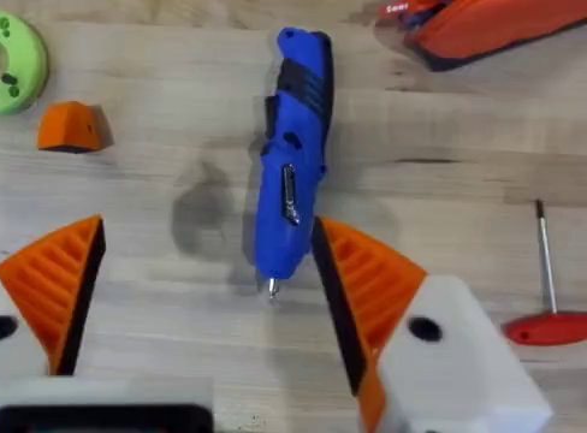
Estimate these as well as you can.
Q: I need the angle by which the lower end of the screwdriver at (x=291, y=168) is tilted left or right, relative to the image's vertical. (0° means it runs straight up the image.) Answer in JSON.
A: {"direction": "left", "degrees": 9}
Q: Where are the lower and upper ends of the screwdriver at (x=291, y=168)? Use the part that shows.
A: (x=271, y=298) and (x=313, y=29)
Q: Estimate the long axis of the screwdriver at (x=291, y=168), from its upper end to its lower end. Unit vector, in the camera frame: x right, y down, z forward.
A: [-0.15, 0.99, 0.04]
